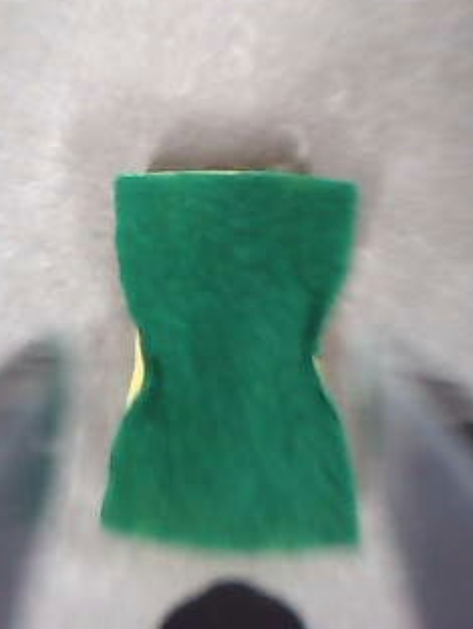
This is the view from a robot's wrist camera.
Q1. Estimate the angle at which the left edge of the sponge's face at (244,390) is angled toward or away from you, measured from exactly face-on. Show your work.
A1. Normal (right, down, forward): (0.08, 0.05, -1.00)
Result: toward by 5°

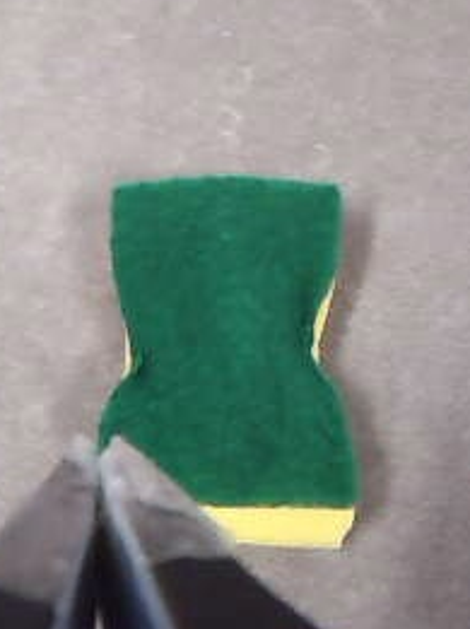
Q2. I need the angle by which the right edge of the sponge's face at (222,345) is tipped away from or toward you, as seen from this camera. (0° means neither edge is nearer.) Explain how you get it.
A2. Normal (right, down, forward): (0.01, -0.44, -0.90)
Result: 0°

